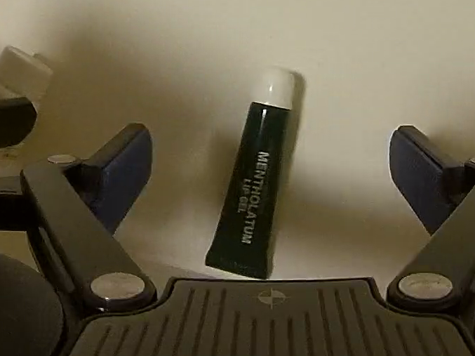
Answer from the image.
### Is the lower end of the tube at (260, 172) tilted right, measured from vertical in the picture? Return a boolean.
False

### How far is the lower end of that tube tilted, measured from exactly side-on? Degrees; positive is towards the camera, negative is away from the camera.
-6

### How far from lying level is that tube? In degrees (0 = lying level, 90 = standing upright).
1°

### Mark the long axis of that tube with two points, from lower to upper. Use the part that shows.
(234, 274) and (285, 69)

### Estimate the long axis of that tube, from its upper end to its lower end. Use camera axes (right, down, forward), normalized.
x=-0.24, y=0.96, z=0.12

